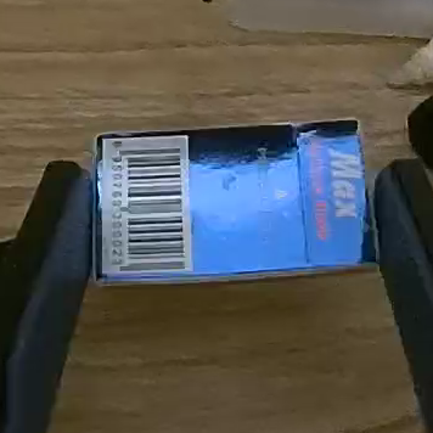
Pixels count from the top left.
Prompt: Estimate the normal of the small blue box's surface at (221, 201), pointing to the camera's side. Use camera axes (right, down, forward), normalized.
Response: (-0.03, -0.24, -0.97)

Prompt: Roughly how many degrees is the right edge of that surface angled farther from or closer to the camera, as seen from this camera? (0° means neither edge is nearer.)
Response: 1° closer to the camera

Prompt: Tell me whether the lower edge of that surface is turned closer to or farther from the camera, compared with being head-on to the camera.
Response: Closer to the camera

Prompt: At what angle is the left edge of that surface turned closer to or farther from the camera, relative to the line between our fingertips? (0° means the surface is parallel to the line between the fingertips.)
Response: 1° farther from the camera

